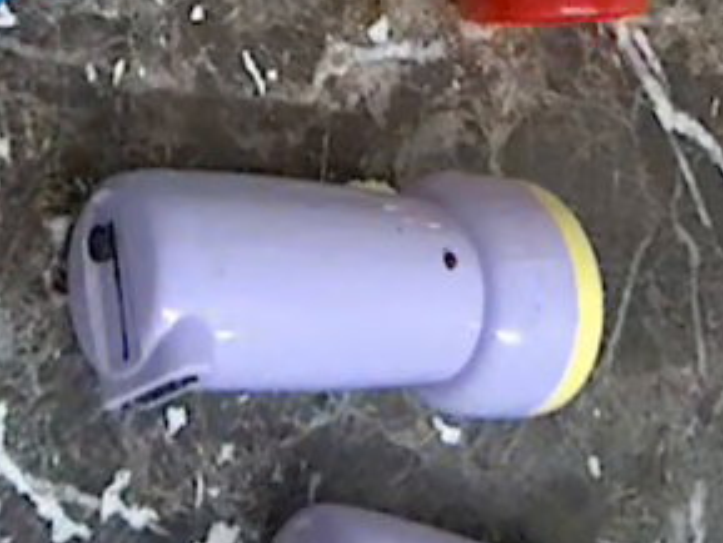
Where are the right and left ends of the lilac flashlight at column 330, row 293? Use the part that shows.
column 603, row 305 and column 67, row 281
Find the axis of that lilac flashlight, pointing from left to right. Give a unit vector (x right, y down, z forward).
x=0.73, y=0.01, z=0.68
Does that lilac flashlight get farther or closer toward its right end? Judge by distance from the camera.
Farther.
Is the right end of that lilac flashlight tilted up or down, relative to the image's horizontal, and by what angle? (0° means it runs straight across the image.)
Down by 3 degrees.
